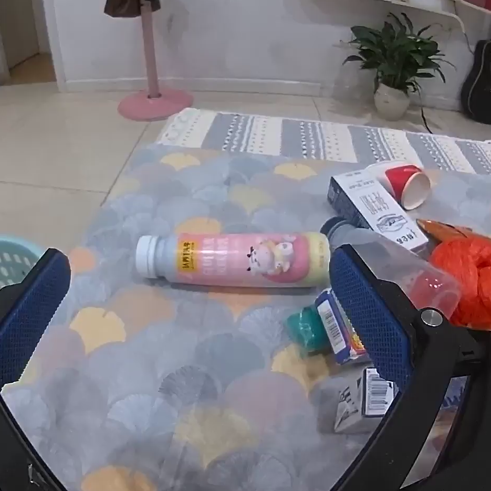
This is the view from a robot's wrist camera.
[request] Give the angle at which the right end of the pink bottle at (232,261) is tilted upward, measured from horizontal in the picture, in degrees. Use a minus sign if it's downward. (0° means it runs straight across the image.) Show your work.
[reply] Ends: right (330,259); left (135,258)
Result: 0
